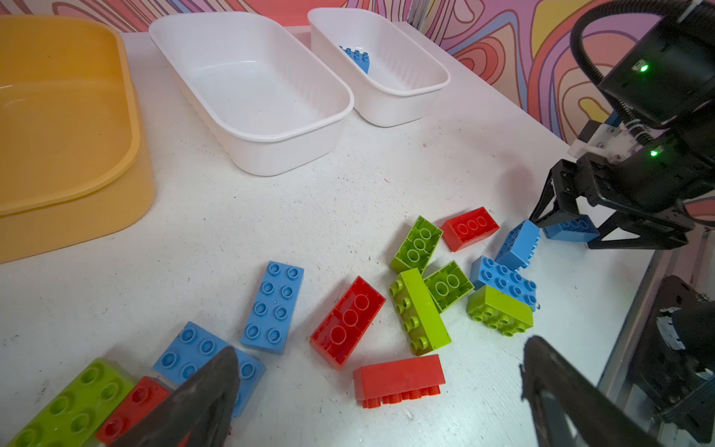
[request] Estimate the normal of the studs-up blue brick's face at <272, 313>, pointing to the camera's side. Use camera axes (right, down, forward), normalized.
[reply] (0.19, -0.56, -0.81)
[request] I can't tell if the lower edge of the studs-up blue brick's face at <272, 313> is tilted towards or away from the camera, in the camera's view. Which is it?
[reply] Towards.
